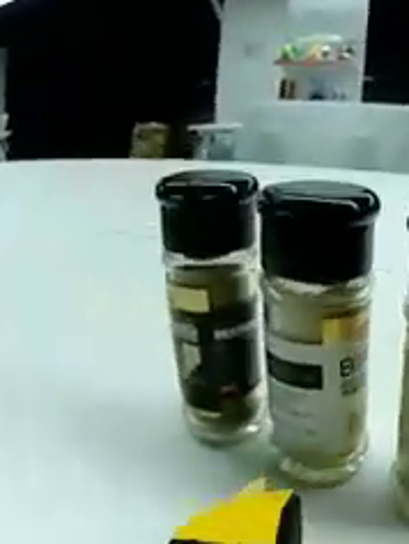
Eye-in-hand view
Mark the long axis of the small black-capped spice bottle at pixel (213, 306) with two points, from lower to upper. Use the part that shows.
(231, 443) and (206, 169)
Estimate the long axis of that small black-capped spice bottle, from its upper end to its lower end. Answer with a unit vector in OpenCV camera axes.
(0.07, 0.95, 0.31)
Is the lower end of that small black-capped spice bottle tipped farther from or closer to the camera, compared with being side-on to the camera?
farther from the camera
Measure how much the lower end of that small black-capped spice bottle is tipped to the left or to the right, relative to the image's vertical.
to the right by 5°
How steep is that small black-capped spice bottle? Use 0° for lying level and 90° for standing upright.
88°
